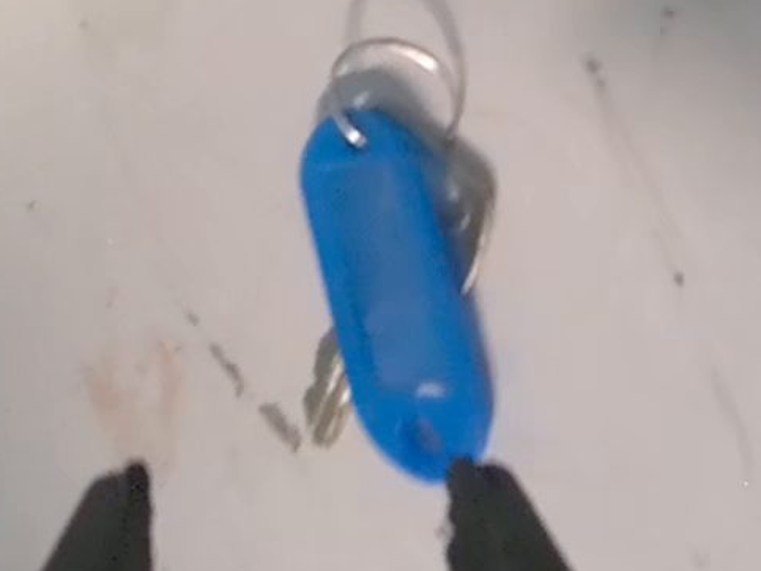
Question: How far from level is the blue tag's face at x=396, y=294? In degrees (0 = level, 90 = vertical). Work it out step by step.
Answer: Normal (right, down, forward): x=-0.53, y=0.33, z=-0.78
Up: x=-0.58, y=0.33, z=-0.75
Result: 3°

